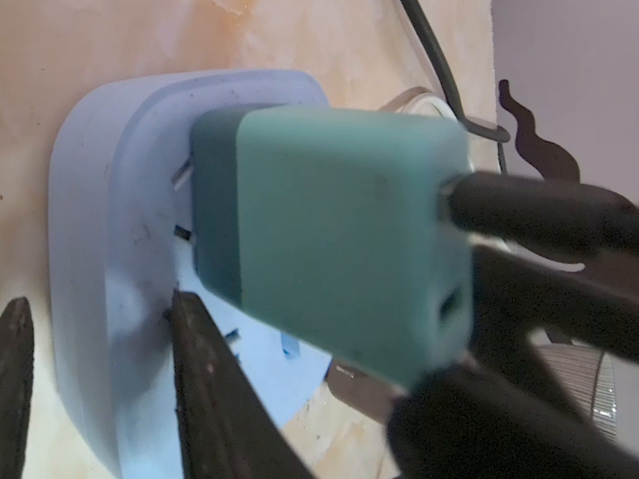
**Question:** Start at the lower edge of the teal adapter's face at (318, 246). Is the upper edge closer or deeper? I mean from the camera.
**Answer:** Closer.

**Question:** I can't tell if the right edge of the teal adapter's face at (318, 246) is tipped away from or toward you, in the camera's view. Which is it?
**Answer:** Toward.

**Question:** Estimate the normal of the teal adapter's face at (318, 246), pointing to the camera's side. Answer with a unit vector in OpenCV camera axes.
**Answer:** x=-0.44, y=0.28, z=-0.86

